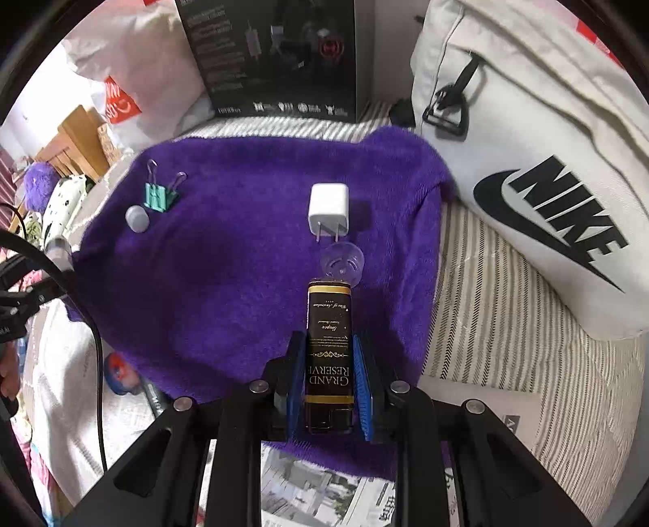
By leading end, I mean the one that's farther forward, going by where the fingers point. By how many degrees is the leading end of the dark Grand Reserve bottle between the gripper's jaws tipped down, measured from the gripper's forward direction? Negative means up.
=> -50
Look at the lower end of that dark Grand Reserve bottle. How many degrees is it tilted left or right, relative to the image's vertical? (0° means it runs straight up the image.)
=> right by 2°
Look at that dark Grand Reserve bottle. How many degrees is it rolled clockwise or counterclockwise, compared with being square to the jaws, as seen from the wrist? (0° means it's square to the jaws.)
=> counterclockwise by 2°
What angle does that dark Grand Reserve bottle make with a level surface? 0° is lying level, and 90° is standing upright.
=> 0°
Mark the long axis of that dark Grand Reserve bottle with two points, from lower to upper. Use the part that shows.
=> (332,434) and (327,277)
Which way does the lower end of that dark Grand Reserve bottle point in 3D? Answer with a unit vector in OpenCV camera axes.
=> (0.02, 0.89, -0.46)
